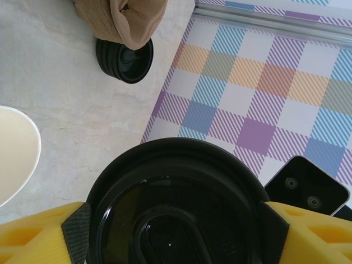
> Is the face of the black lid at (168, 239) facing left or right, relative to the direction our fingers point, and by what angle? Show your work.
Normal (right, down, forward): [-0.05, 0.09, -0.99]
Fingers: [-0.02, -0.45, 0.90]
Result: 4 deg left
